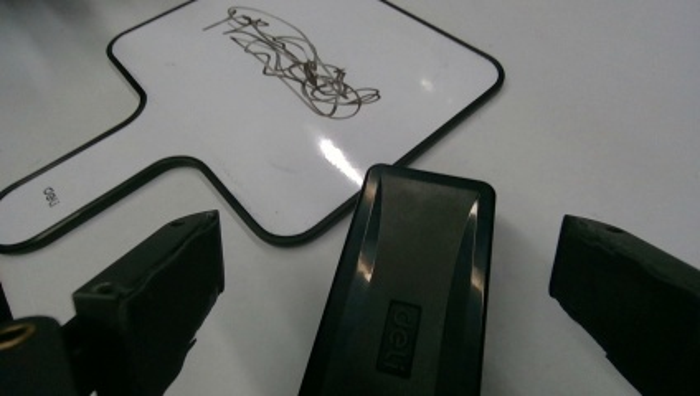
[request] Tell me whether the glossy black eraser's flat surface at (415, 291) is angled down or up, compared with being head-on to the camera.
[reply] Up
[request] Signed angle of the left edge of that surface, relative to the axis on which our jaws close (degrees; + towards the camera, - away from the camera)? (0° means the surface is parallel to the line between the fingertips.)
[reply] -3
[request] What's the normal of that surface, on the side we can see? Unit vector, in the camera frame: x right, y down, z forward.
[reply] [-0.05, -0.52, -0.85]
